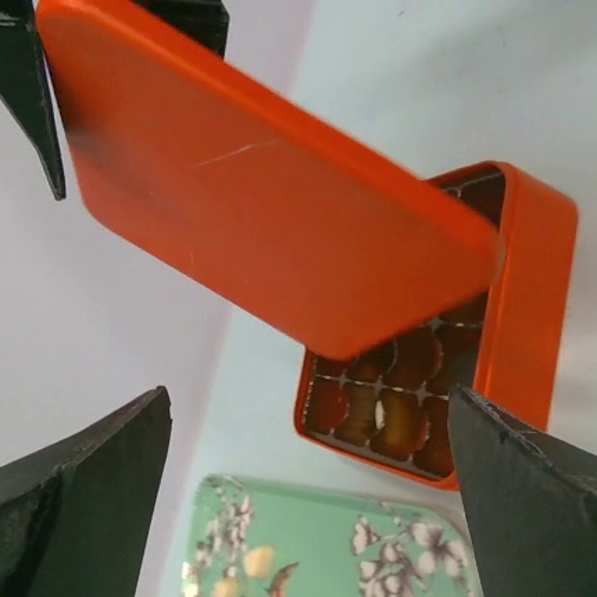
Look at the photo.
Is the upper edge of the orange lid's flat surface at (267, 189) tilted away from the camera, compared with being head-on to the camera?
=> No.
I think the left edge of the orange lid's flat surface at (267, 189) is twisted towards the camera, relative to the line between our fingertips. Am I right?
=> No.
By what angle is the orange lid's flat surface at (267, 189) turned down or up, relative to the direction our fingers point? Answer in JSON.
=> {"direction": "down", "degrees": 17}
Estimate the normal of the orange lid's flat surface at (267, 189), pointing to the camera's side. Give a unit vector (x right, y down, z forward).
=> (-0.37, 0.83, -0.41)
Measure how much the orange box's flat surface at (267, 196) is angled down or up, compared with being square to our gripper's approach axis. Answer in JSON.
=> {"direction": "down", "degrees": 16}
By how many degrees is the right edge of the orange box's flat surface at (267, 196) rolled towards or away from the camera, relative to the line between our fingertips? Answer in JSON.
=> {"direction": "towards", "degrees": 21}
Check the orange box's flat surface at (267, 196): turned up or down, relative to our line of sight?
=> Down.
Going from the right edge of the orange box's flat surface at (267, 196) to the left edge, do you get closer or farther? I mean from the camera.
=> Farther.
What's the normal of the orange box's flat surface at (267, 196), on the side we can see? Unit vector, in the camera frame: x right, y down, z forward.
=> (-0.37, 0.83, -0.42)
